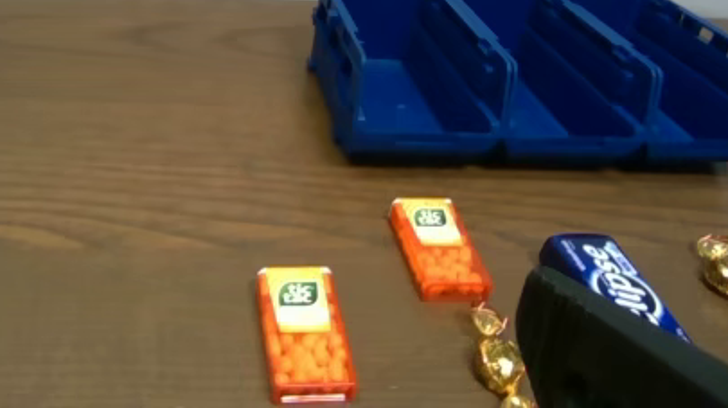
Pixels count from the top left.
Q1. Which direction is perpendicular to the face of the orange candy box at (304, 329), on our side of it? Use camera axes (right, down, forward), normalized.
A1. (0.20, -0.69, -0.69)

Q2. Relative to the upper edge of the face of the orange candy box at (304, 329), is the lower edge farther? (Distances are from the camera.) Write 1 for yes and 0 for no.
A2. 0

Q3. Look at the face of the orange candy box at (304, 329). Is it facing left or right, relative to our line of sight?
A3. Right

